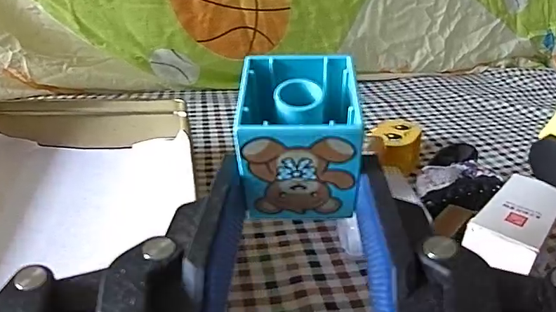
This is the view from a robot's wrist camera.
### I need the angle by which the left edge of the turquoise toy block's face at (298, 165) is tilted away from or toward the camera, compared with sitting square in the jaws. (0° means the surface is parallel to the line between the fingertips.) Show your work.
Normal (right, down, forward): [-0.04, 0.68, -0.73]
Line between the fingertips: [1.00, 0.01, -0.03]
Result: away from the camera by 1°

